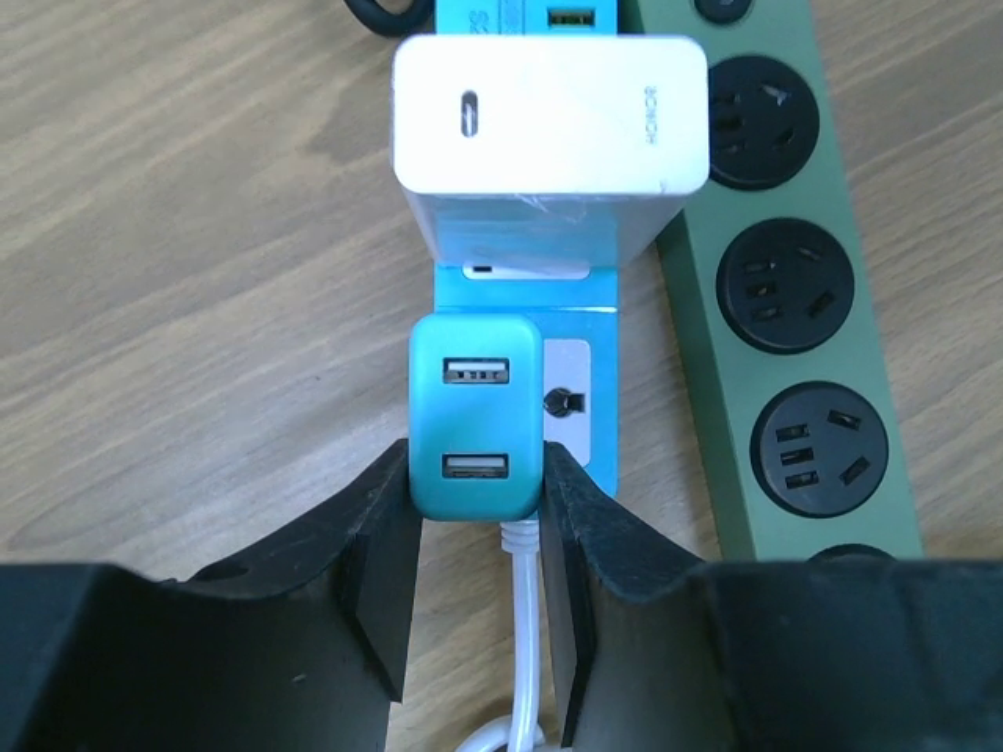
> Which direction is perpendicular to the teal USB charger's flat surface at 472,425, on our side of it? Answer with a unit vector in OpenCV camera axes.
x=0.03, y=-0.02, z=-1.00
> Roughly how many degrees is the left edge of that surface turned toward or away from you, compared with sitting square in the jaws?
toward me by 3 deg
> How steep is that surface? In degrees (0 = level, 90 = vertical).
2 deg
